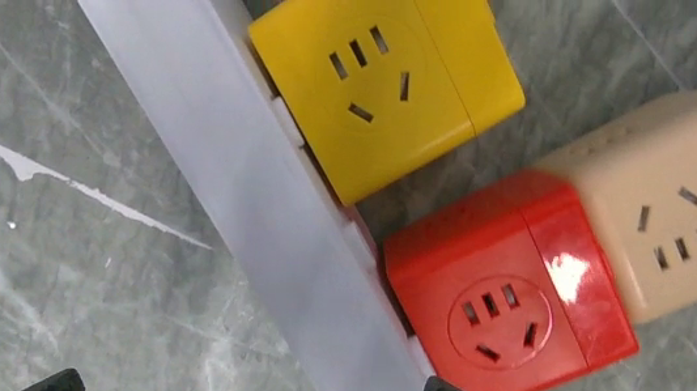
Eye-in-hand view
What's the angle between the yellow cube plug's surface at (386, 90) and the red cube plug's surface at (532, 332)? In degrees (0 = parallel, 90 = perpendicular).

4°

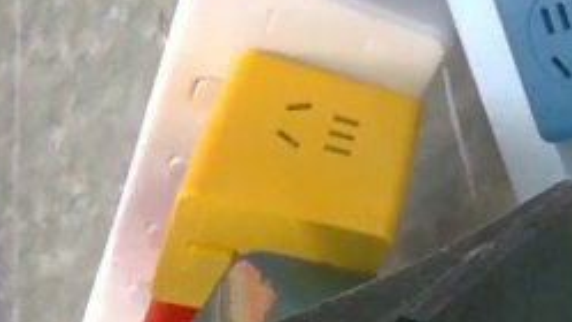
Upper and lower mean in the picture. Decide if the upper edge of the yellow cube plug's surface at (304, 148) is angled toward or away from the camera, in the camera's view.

Away from the camera

